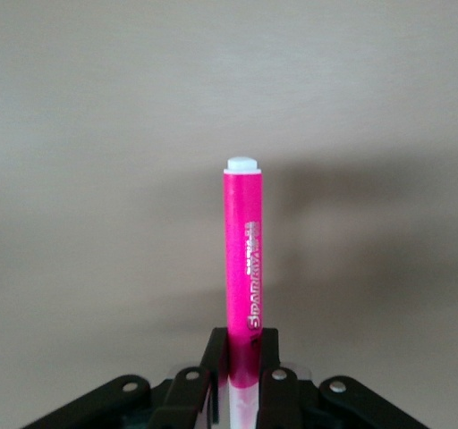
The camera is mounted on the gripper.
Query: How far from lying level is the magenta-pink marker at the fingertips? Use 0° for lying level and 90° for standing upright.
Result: 3 degrees.
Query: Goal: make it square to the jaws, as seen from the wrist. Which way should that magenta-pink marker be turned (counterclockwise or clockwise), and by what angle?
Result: Turn it counterclockwise by 2 degrees.
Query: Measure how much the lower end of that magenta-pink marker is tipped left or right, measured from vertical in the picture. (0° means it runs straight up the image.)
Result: 0 degrees.
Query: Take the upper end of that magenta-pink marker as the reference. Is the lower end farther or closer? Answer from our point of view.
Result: Farther.
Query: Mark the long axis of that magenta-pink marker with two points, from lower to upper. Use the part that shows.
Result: 243,428 and 243,157
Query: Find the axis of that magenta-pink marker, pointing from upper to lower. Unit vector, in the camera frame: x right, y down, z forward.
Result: [0.01, 0.98, 0.20]
